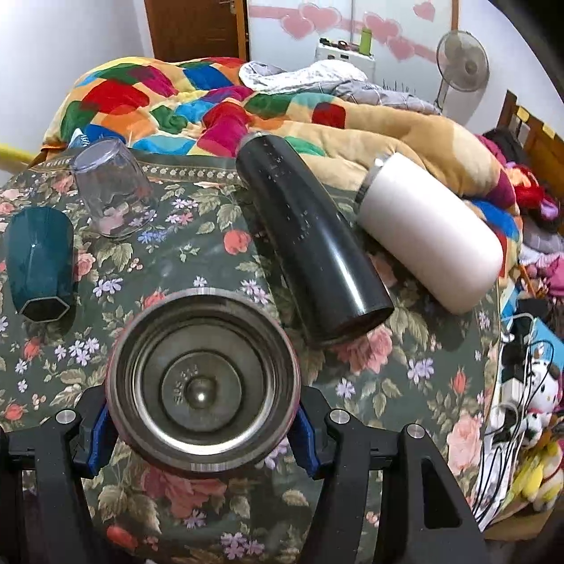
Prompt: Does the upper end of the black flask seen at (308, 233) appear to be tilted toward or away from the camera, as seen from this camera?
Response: away

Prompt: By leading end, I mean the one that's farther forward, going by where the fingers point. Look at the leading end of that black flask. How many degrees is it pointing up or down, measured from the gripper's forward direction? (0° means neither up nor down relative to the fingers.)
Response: 46° up

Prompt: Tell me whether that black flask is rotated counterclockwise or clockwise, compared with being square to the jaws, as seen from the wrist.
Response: counterclockwise

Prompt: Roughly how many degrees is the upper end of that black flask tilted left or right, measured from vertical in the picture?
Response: 26° left

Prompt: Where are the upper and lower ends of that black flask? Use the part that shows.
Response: (252, 132) and (351, 339)

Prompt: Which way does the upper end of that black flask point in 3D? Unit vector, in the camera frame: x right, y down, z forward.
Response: [-0.29, -0.85, 0.45]

